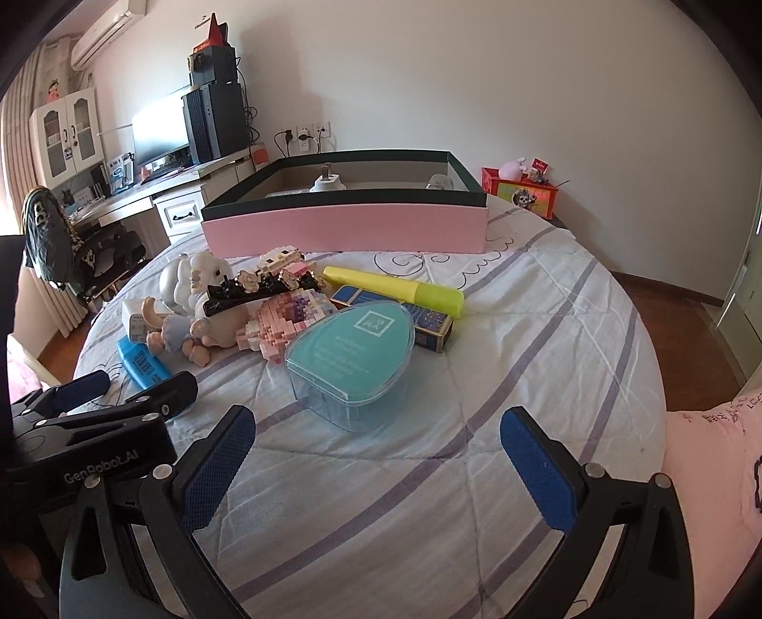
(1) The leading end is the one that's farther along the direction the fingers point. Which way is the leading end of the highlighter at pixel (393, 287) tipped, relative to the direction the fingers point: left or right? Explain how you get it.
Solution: Ends: left (323, 271); right (463, 304)
Axis, right to left (right, down, forward): (-0.89, -0.24, 0.38)
Fingers: (-0.02, -0.20, 0.98)
Result: Left
